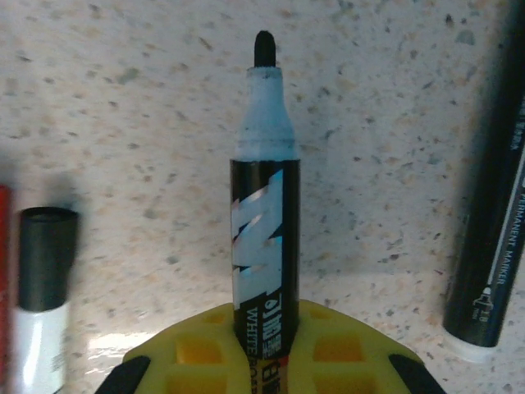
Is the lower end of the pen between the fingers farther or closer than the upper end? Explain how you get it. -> Ends: lower column 263, row 393; upper column 266, row 31
Axis, upper to lower (right, down, forward): (-0.01, 1.00, 0.10)
Result: Farther.
